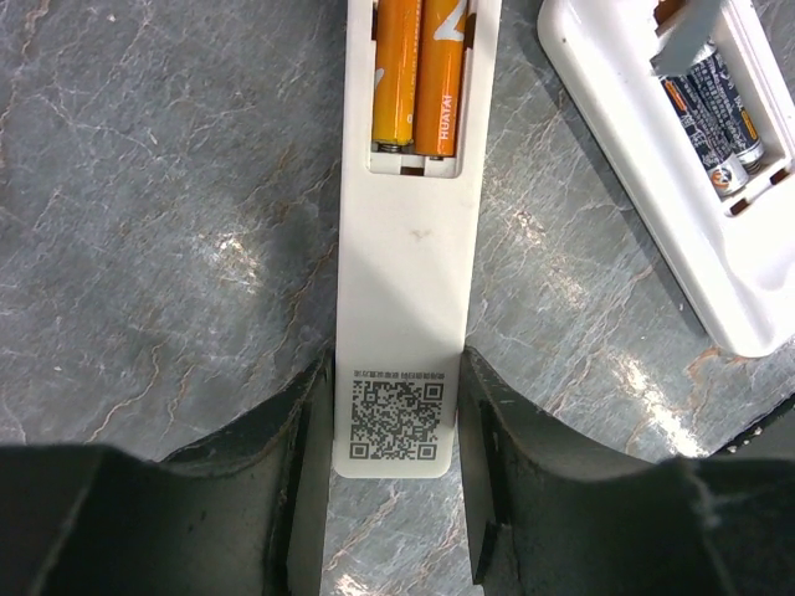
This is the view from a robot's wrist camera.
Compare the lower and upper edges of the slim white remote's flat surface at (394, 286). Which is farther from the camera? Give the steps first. Normal (right, down, forward): (0.07, 0.29, -0.96)
Result: Lower.
